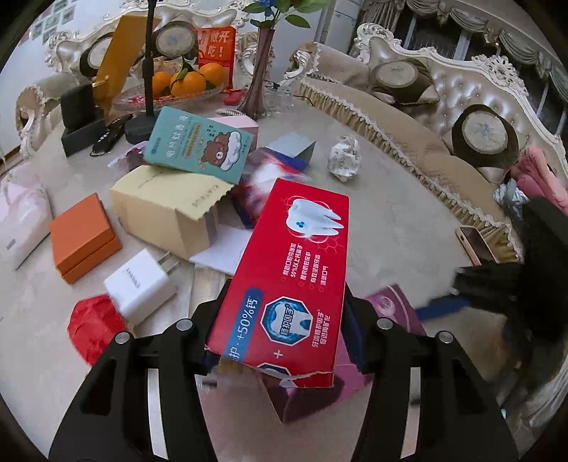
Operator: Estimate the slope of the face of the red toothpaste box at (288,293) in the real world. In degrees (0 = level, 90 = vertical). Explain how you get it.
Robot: Normal (right, down, forward): x=0.11, y=-0.64, z=-0.76
Up: x=0.18, y=-0.66, z=-0.73
Result: 5 deg
